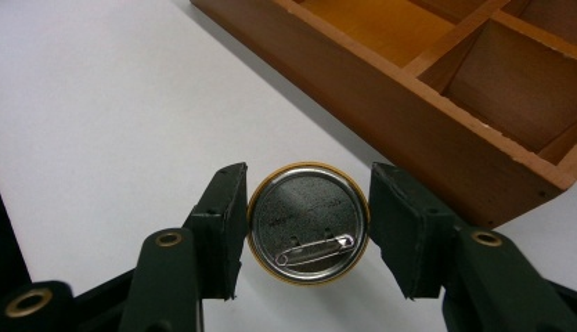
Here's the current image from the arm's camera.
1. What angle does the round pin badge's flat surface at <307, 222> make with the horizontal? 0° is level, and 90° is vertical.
24°
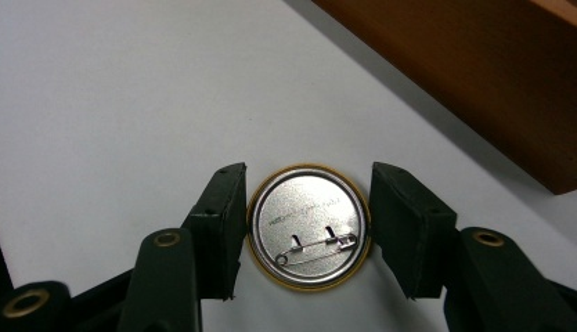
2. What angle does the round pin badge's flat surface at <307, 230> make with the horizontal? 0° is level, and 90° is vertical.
3°
